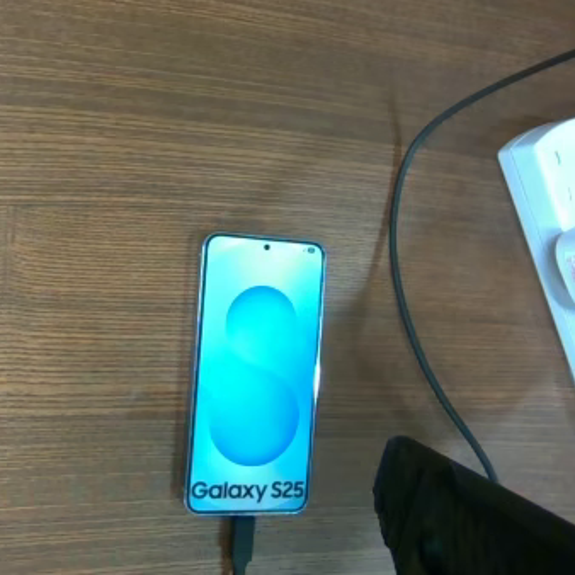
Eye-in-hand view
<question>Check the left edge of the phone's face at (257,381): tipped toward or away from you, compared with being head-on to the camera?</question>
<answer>Toward.</answer>
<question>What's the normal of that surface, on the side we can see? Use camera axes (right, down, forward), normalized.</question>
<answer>x=0.47, y=0.02, z=-0.88</answer>
